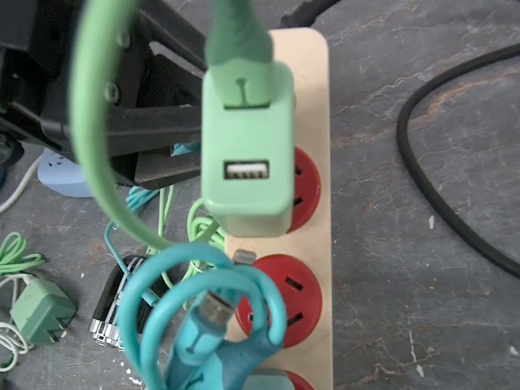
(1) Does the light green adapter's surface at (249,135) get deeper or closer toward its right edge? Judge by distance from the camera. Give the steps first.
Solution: Normal (right, down, forward): x=-0.11, y=-0.23, z=-0.97
Result: Closer.
